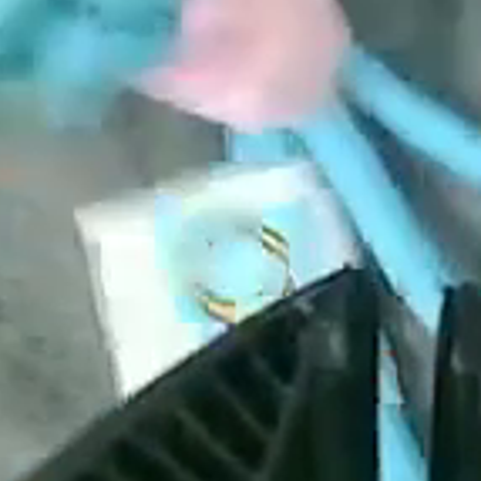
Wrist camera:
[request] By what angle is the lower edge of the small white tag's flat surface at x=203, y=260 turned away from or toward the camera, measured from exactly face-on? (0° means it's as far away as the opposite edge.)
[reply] 0 deg.
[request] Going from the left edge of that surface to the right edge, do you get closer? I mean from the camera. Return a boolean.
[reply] True
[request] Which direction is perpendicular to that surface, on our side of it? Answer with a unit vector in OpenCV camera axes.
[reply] x=-0.17, y=-0.01, z=-0.99
